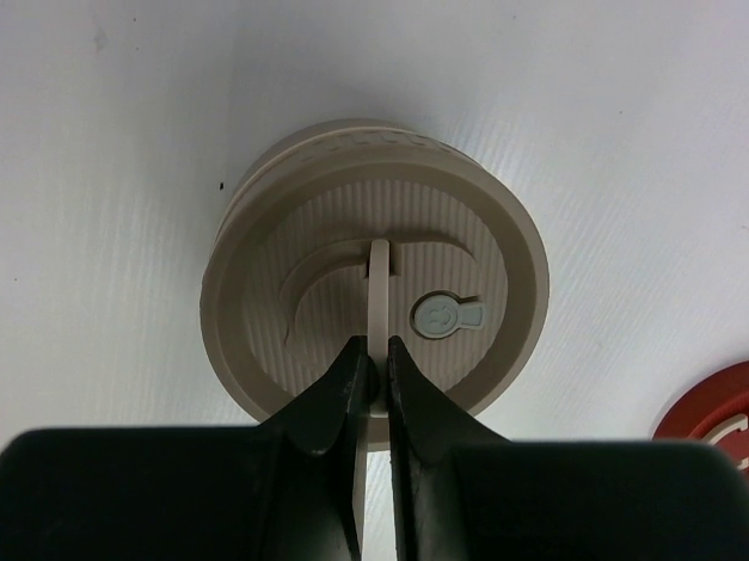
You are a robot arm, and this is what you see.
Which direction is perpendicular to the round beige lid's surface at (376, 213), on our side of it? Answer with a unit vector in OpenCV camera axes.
[0.14, 0.45, -0.88]

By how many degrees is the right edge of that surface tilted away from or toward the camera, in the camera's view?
Away by 9°

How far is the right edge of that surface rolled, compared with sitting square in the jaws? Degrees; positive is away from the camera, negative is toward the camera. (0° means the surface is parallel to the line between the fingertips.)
9

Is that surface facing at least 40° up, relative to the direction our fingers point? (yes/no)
No

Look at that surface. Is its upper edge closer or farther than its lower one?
Closer

